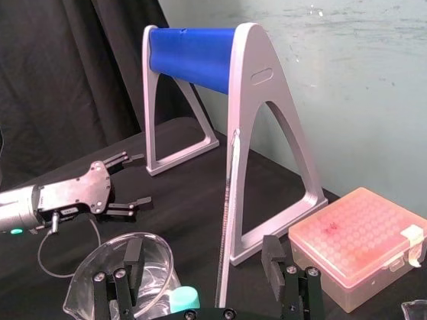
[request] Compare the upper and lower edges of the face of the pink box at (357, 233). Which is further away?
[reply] upper
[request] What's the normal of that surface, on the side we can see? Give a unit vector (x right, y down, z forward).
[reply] x=-0.21, y=-0.82, z=-0.53
